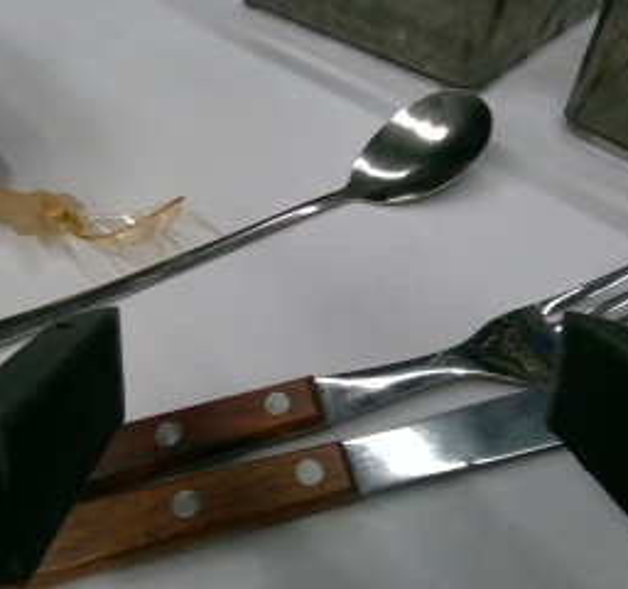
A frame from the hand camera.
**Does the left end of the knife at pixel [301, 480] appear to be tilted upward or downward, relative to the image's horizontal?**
Down.

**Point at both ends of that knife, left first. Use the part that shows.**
[34, 548] and [557, 413]

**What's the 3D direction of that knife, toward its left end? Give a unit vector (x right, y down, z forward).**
x=-0.96, y=0.20, z=-0.19

